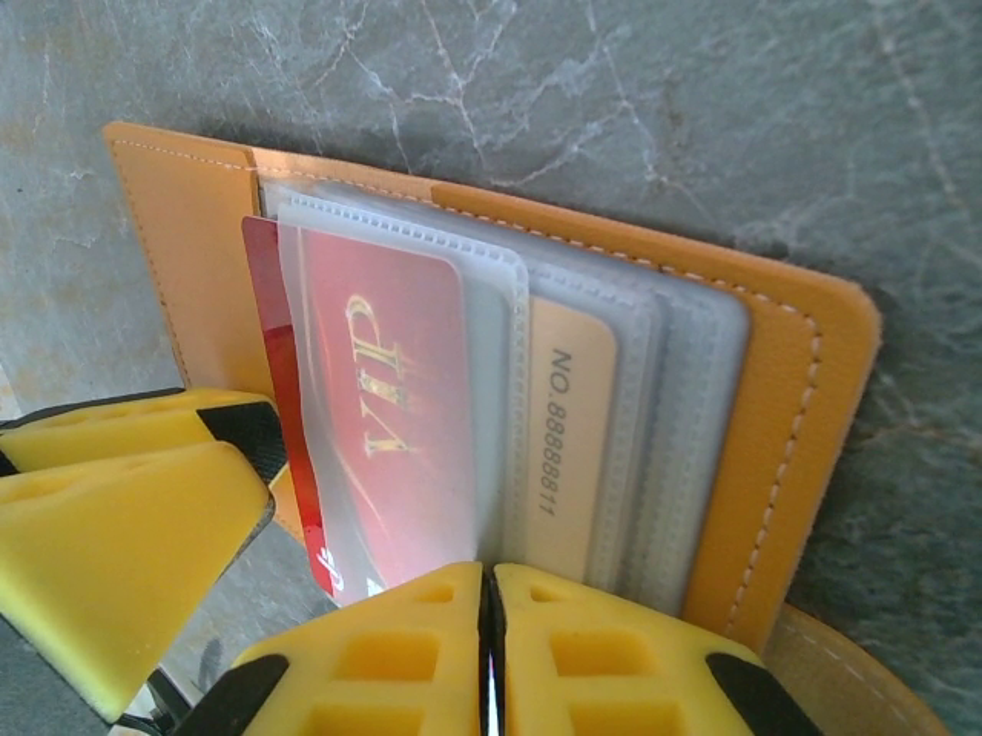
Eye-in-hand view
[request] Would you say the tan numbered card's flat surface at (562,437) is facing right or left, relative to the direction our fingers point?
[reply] left
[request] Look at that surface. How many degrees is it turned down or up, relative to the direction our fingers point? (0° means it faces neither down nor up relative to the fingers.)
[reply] 0°
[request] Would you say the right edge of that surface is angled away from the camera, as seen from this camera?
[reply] no
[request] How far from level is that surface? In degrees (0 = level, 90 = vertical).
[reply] 6°
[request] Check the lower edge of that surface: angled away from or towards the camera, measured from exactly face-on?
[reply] away
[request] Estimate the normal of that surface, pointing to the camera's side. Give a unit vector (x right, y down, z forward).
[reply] x=-0.58, y=0.37, z=-0.73
